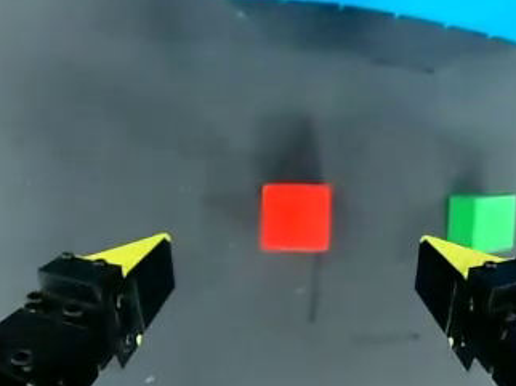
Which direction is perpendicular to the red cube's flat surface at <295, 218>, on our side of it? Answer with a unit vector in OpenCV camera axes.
x=-0.09, y=0.06, z=-0.99

